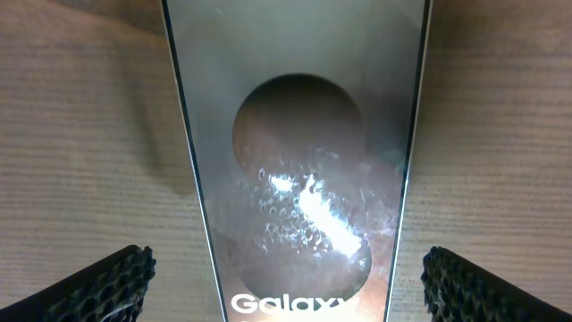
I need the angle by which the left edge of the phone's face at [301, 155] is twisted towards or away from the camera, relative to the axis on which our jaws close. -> 2° away
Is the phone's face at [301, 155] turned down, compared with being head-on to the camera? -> Yes
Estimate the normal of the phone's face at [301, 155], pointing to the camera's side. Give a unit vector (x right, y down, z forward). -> [-0.04, 0.40, -0.91]
